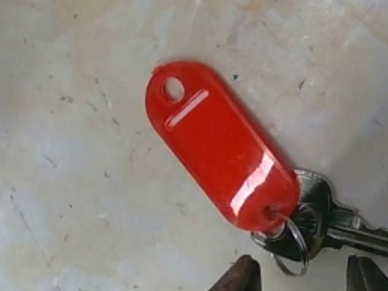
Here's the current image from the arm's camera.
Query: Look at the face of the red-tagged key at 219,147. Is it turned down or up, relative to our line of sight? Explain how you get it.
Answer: Normal (right, down, forward): x=-0.42, y=0.18, z=-0.89
Result: Down
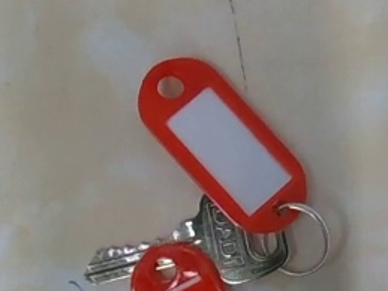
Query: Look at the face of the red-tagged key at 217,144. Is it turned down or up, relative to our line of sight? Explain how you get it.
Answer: Normal (right, down, forward): x=-0.07, y=-0.29, z=-0.95
Result: Up
